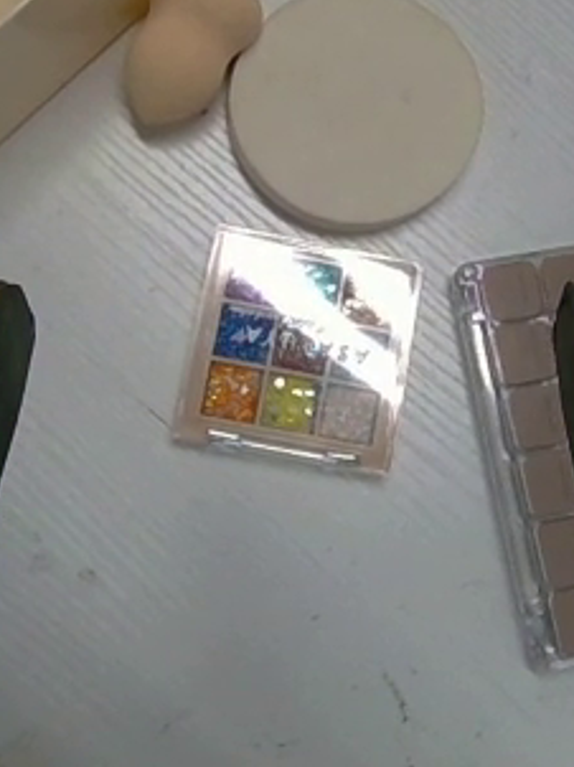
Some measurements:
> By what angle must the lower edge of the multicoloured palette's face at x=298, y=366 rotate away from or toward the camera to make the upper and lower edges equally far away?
Turn it 6 degrees away from the camera.
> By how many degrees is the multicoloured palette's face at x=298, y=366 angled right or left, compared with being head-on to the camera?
4 degrees right.
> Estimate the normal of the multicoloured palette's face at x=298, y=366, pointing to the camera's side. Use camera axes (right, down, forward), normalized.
(0.06, -0.09, -0.99)
